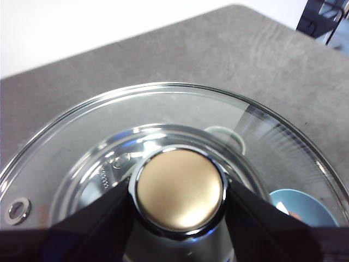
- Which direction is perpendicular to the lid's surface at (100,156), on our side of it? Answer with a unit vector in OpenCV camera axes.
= [0.05, -0.47, -0.88]
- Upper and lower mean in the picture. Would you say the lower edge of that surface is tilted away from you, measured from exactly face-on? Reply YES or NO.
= NO
